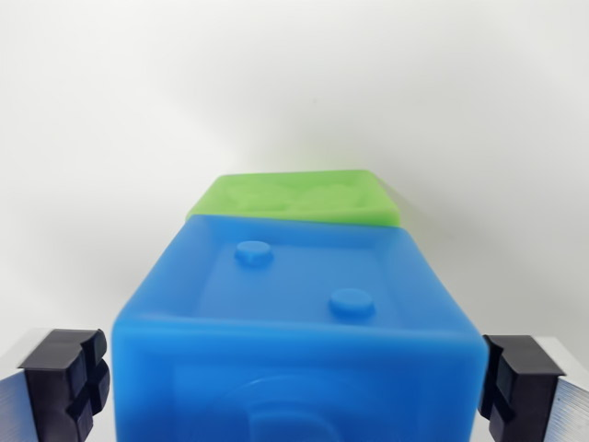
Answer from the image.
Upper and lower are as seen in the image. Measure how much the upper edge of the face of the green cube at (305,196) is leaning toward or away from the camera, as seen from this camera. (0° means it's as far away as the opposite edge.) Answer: 75° away
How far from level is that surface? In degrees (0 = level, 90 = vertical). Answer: 87°
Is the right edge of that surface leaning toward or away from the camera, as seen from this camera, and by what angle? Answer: 3° toward
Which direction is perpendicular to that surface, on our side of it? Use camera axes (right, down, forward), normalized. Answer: [-0.02, -0.95, -0.31]
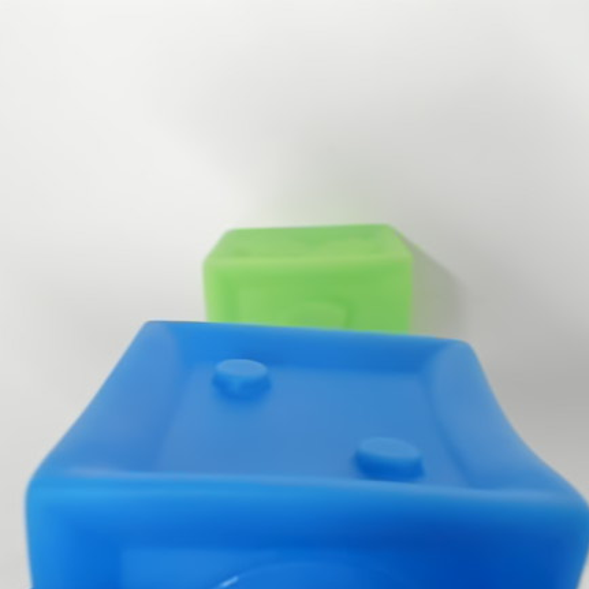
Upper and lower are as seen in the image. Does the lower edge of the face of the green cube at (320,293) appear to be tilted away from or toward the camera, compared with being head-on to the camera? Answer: Away
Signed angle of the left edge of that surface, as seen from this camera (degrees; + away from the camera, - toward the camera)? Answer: 0
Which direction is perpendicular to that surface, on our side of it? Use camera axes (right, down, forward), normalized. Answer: [-0.03, 0.26, -0.97]
